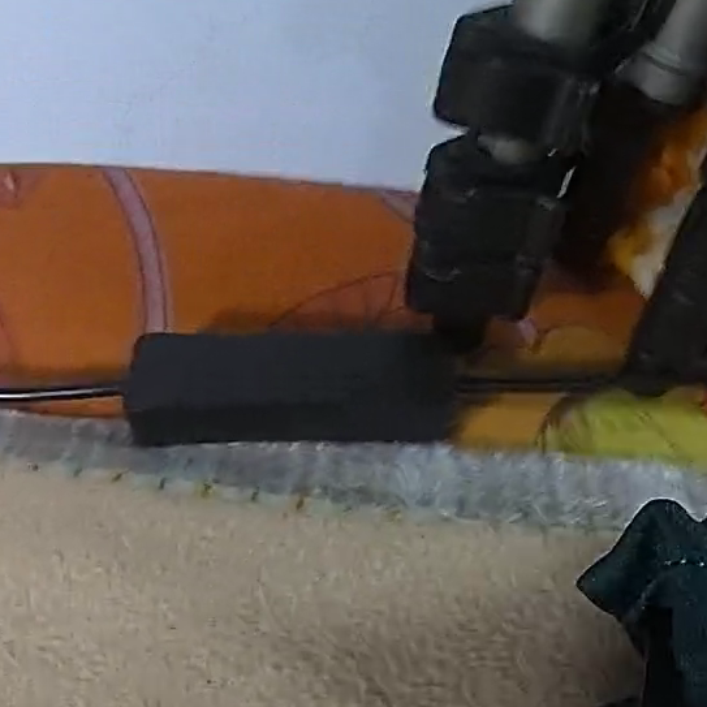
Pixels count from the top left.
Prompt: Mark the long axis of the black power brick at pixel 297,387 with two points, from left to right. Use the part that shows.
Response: 123,386 and 474,389

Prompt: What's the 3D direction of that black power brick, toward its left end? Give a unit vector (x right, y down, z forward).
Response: x=-1.00, y=-0.03, z=-0.06

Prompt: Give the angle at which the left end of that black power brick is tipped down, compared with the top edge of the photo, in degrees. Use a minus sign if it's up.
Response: 0

